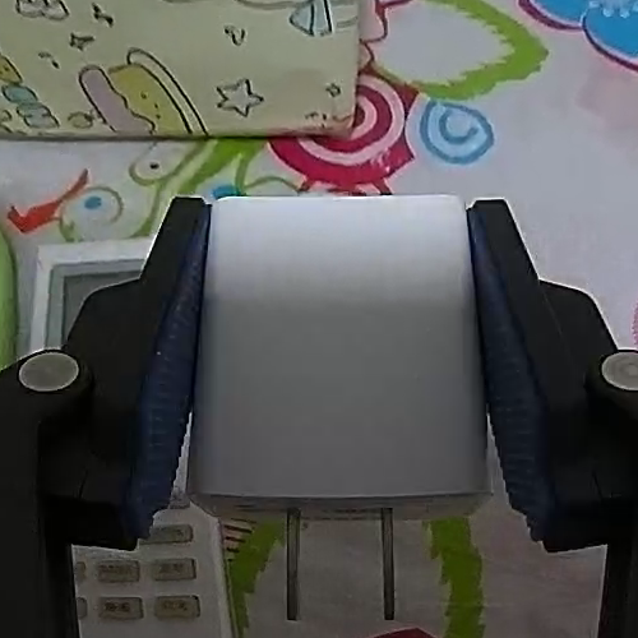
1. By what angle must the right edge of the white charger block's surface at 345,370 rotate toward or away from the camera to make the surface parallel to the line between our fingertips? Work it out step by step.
Normal (right, down, forward): (-0.06, -0.34, -0.94)
Line between the fingertips: (1.00, 0.01, -0.02)
Result: turn it 3° away from the camera
